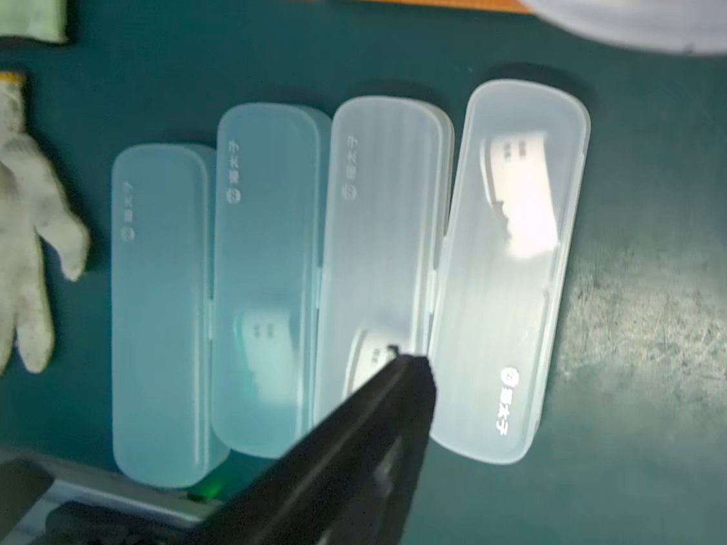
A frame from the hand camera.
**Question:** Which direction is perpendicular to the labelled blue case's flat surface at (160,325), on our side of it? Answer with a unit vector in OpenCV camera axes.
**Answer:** x=-0.57, y=0.27, z=-0.77

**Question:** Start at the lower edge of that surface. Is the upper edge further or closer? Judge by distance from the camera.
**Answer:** Closer.

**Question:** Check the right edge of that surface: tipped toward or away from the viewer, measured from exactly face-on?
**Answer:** Toward.

